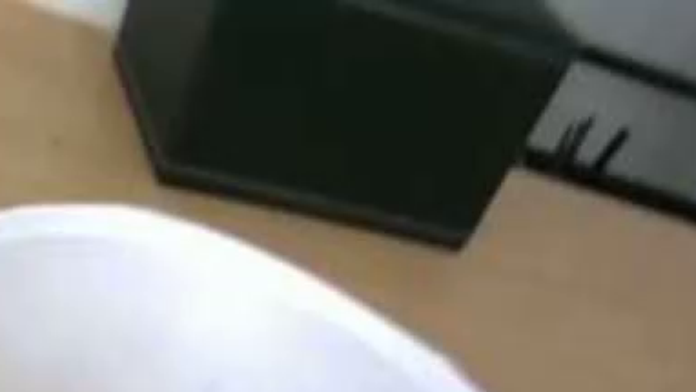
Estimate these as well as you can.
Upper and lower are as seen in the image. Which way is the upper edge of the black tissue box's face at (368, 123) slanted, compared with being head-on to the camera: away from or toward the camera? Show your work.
Normal (right, down, forward): (0.37, 0.55, -0.75)
Result: Toward
